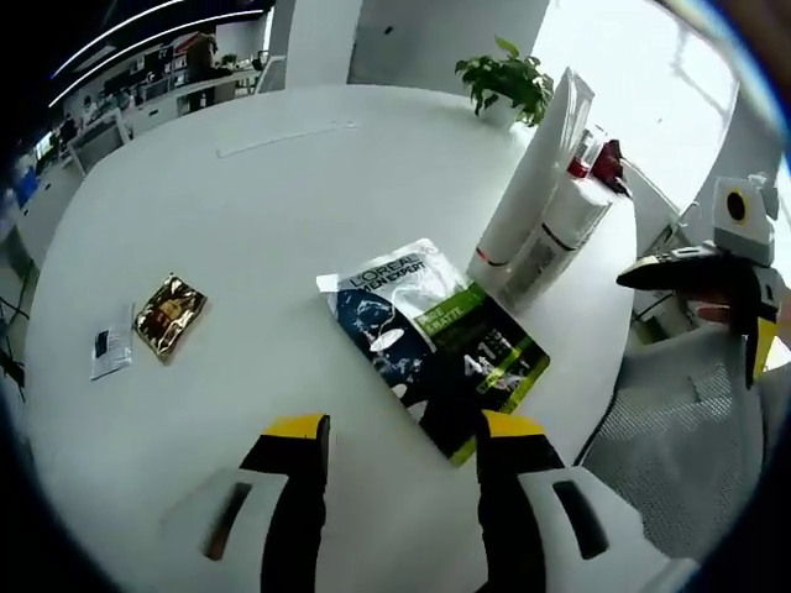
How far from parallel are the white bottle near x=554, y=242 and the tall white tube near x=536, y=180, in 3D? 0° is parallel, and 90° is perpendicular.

4 degrees

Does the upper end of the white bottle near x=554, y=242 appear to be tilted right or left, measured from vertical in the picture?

right

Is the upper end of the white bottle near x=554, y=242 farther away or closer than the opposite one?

closer

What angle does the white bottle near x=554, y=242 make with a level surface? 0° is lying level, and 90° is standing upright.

86 degrees

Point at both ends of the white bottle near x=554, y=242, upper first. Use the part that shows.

x=596, y=179 and x=507, y=304

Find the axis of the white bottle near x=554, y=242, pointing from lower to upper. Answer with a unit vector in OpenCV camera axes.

[0.22, -0.62, -0.75]

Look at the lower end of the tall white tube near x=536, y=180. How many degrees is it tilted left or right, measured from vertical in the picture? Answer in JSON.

{"direction": "left", "degrees": 28}

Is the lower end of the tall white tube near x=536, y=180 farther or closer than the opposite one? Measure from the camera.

farther

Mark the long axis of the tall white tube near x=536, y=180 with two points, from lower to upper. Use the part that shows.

x=477, y=282 and x=585, y=77

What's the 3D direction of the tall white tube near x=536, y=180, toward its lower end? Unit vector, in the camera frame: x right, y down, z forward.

[-0.17, 0.59, 0.79]

